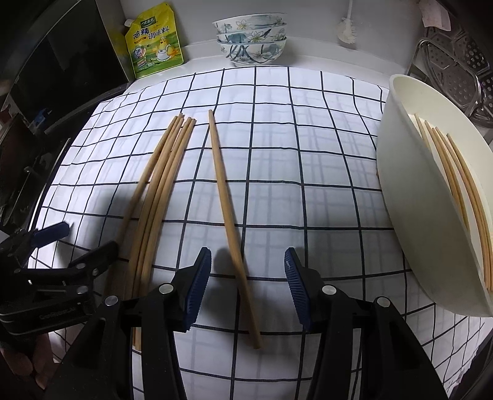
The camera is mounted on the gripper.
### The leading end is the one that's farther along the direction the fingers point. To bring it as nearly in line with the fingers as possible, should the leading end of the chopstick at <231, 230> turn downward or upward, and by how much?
Turn it downward by 50°.

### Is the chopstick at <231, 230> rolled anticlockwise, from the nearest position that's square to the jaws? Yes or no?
Yes.

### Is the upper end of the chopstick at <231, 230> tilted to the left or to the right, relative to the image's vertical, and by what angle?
To the left by 12°.

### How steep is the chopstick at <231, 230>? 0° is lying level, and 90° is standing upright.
0°.

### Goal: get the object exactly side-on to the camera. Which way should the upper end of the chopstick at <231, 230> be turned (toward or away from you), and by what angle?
Turn it toward me by 31°.

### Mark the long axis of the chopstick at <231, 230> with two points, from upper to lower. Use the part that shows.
<209, 109> and <258, 348>

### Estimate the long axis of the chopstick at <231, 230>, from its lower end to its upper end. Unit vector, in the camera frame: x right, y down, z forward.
x=-0.22, y=-0.86, z=0.46

